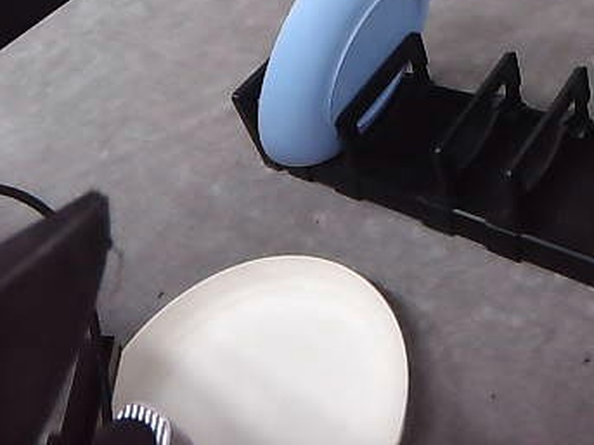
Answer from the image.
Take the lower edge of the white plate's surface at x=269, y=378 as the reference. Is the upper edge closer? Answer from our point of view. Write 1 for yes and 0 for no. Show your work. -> Normal (right, down, forward): x=-0.35, y=-0.62, z=-0.70
Result: 0
